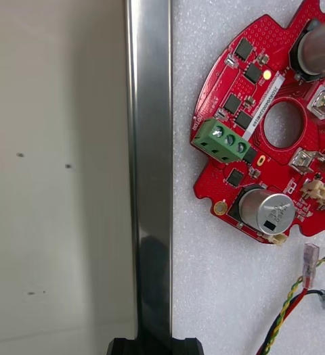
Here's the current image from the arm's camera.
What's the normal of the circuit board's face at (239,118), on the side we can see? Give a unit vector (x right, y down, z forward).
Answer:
x=0.27, y=0.12, z=-0.95
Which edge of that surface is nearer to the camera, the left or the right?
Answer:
The left edge.
